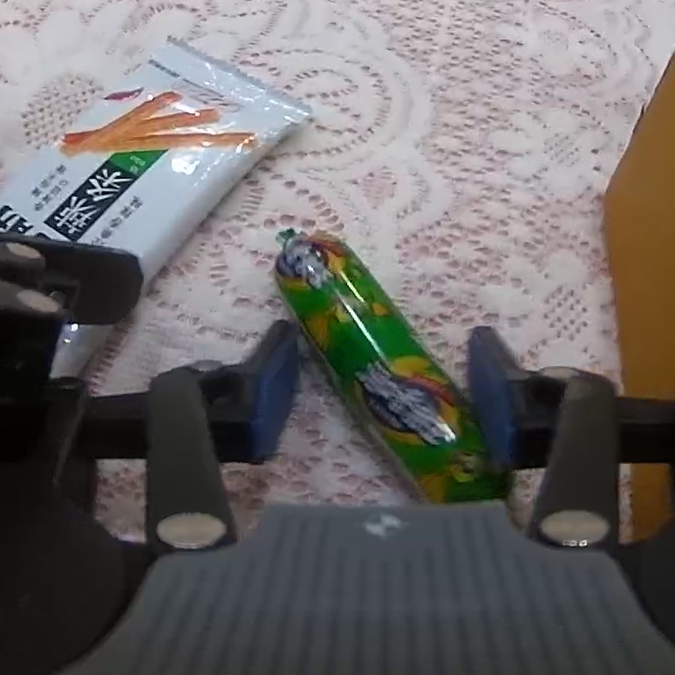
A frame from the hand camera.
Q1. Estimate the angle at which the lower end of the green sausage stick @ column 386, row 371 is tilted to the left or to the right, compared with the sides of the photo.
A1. 35 degrees to the right

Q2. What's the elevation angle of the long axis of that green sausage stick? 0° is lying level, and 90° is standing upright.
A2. 0 degrees

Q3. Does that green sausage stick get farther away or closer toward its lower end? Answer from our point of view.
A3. closer

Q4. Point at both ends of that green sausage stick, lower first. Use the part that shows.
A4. column 485, row 511 and column 290, row 228

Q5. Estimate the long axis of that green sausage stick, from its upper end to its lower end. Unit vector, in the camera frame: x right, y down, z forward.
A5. [0.51, 0.78, -0.37]

